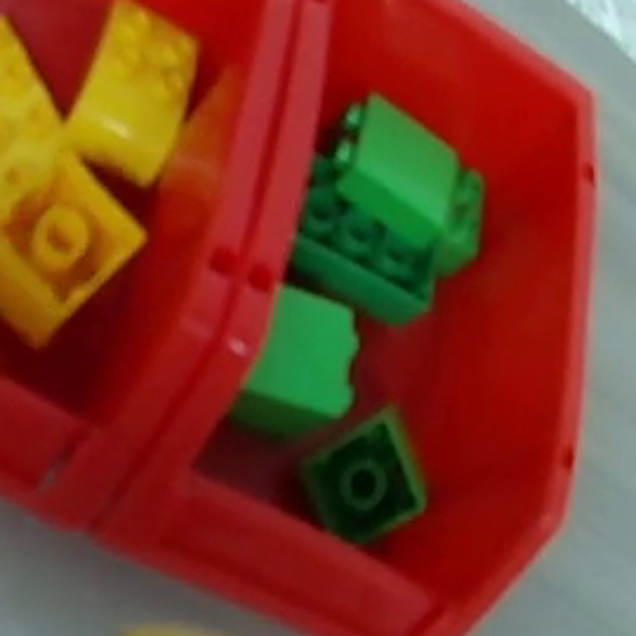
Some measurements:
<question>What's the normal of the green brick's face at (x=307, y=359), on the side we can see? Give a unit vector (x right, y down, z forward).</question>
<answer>x=0.51, y=-0.27, z=-0.82</answer>
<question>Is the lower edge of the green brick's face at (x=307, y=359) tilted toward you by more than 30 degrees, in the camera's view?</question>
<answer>Nope</answer>
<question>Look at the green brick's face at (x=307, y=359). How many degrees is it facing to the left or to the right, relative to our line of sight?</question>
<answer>32 degrees to the right</answer>
